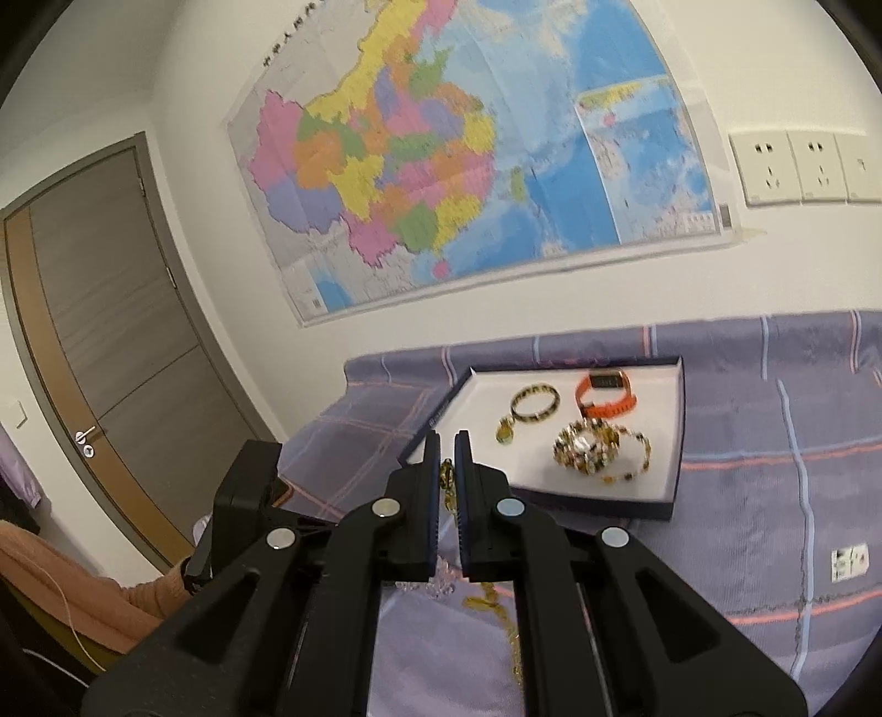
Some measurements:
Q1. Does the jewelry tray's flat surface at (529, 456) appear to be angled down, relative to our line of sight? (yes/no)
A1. no

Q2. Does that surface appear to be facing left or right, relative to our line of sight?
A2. left

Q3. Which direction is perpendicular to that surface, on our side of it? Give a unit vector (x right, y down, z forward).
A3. x=-0.42, y=-0.80, z=-0.43

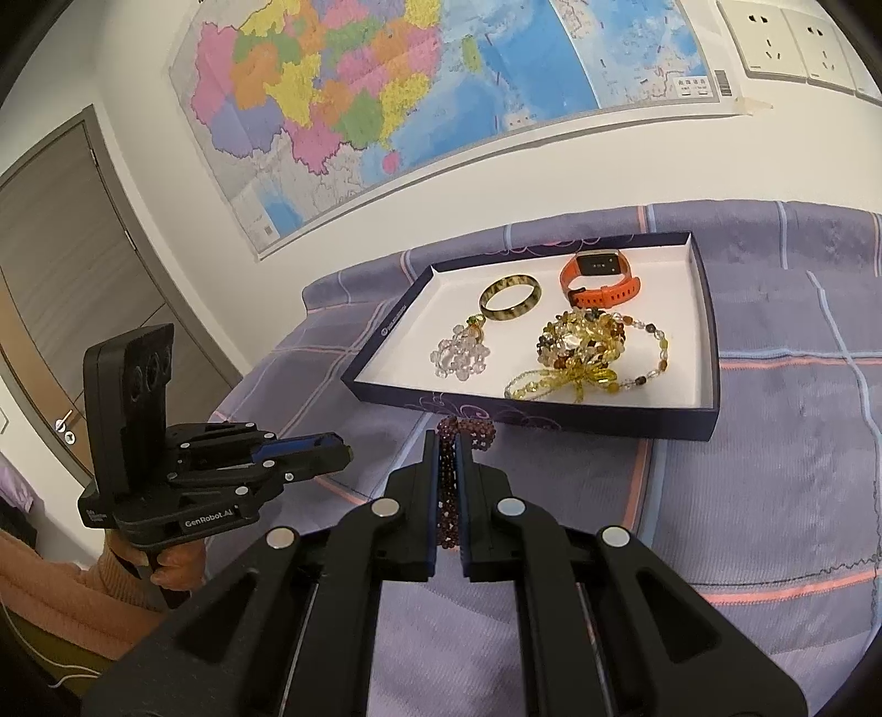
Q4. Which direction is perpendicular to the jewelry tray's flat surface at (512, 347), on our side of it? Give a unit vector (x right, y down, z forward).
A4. x=-0.45, y=-0.67, z=-0.59

